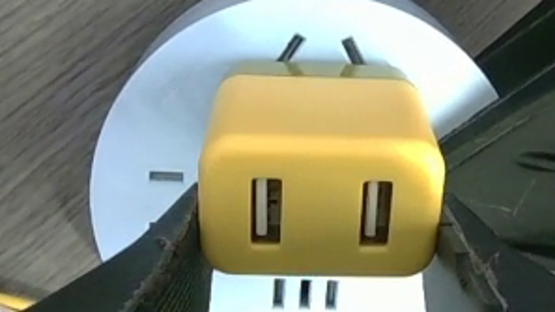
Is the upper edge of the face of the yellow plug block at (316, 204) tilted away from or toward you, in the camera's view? toward me
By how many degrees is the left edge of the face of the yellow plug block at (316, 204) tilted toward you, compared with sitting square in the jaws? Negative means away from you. 1
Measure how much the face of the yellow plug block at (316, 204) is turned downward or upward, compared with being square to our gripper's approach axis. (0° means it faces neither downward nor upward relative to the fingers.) upward by 31 deg
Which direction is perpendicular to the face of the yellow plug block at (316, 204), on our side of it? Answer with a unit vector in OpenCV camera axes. x=-0.06, y=0.39, z=-0.92
